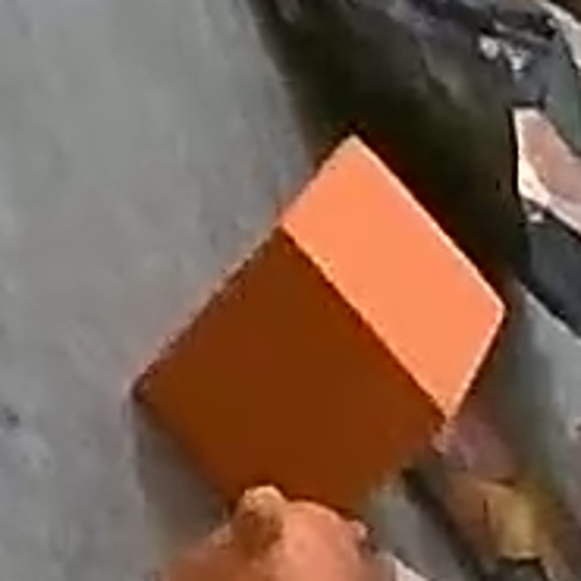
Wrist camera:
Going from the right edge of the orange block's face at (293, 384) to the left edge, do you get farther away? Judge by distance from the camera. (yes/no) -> yes
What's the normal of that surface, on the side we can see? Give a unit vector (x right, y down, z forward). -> (-0.33, 0.34, -0.88)
